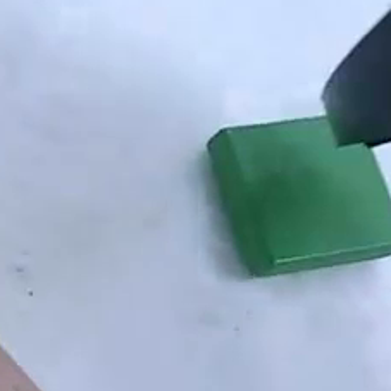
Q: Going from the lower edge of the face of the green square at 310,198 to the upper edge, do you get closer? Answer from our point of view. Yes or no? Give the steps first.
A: Normal (right, down, forward): x=0.46, y=-0.40, z=-0.79
Result: No.
